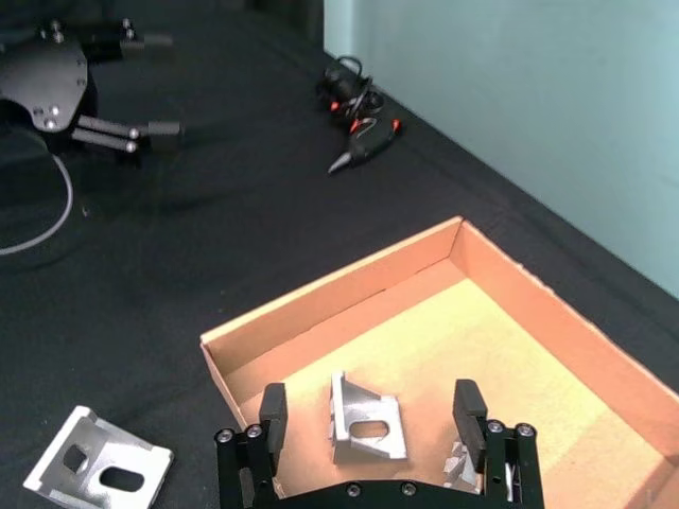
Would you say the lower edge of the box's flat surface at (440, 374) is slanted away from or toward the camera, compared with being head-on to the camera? toward the camera
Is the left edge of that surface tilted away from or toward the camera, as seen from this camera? toward the camera
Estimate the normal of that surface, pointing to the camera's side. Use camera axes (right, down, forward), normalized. (0.10, -0.68, -0.73)
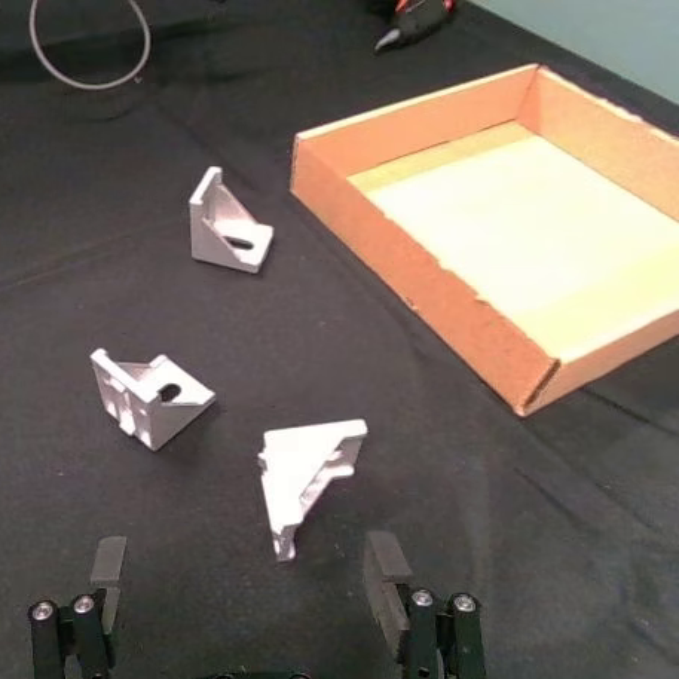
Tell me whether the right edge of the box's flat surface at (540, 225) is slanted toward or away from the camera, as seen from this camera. away from the camera
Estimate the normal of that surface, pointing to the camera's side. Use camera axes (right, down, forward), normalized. (0.18, -0.65, -0.74)
